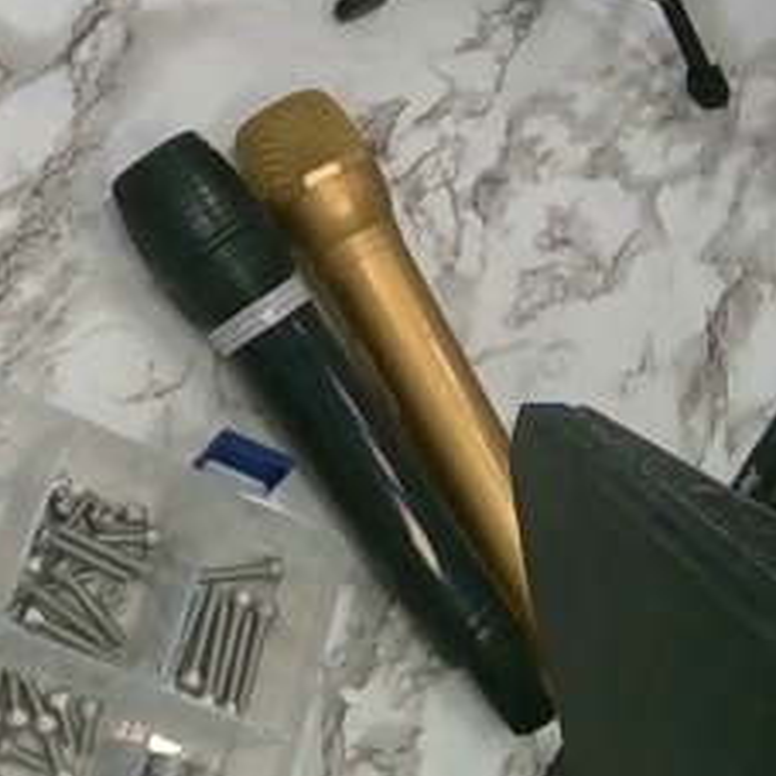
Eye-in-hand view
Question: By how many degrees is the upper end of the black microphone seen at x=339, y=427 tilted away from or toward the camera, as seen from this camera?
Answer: 12 deg toward the camera

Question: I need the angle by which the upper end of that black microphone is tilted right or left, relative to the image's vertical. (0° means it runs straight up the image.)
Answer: 34 deg left

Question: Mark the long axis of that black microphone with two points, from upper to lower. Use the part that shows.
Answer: x=150, y=152 and x=541, y=723

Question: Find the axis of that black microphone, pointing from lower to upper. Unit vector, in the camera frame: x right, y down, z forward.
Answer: (-0.55, -0.81, -0.20)

